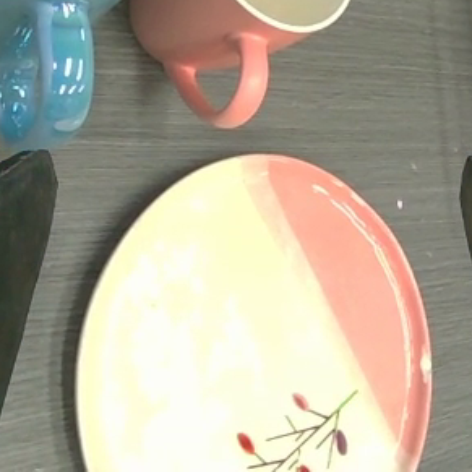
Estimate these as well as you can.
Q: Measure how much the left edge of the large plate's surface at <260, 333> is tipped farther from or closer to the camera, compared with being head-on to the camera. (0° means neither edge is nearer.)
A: Closer by 33 deg.
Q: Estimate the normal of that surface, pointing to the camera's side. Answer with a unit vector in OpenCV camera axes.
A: x=0.51, y=-0.08, z=-0.85
